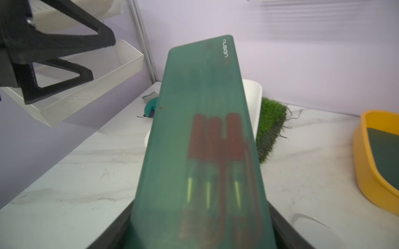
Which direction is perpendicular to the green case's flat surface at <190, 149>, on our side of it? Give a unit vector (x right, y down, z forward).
x=-0.20, y=-0.56, z=-0.81
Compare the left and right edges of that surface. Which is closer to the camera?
Right.
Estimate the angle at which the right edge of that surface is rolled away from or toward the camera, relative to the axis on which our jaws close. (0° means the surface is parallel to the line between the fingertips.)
12° toward.
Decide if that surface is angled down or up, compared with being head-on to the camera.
Up.
